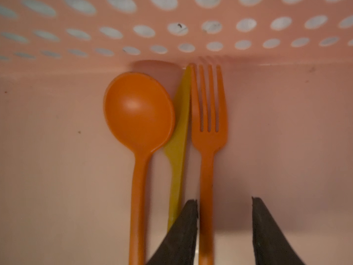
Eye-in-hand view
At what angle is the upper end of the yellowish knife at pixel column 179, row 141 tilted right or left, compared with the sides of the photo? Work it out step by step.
Ends: upper column 185, row 66; lower column 171, row 229
Result: 5 deg right
